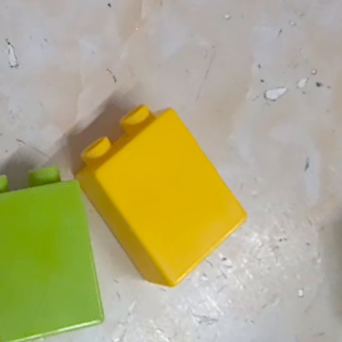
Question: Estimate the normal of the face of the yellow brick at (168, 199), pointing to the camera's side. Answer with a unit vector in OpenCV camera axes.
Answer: x=0.48, y=-0.07, z=-0.87

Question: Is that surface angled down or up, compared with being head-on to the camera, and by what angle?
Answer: 2 degrees up

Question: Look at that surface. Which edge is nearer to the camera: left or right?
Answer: left

